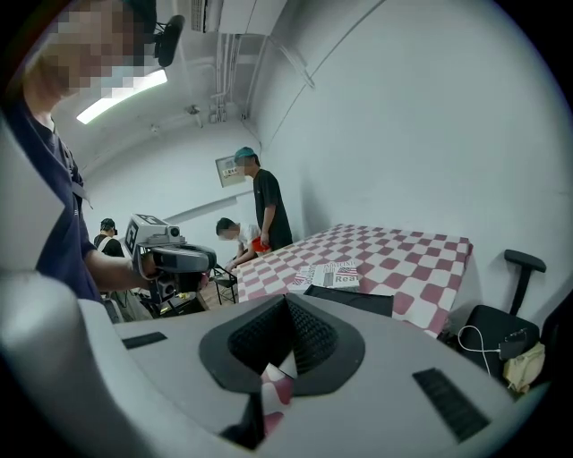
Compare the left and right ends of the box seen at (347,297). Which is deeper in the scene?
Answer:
left
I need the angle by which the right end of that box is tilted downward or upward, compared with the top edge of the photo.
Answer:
13 degrees down
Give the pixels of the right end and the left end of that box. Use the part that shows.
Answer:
(393,306) and (305,286)
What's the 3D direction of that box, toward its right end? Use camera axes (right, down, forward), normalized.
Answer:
(0.71, -0.04, -0.71)
